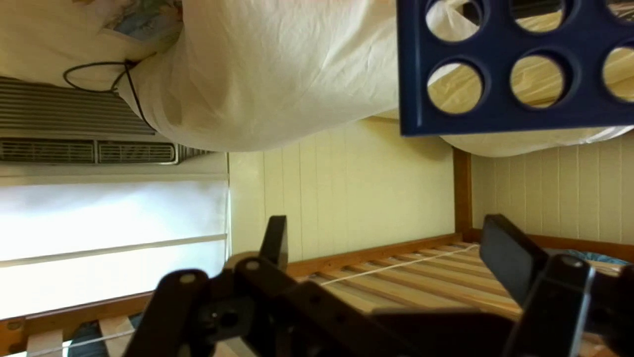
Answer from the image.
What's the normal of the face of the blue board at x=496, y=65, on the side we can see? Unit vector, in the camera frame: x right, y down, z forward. (-0.21, 0.07, -0.97)
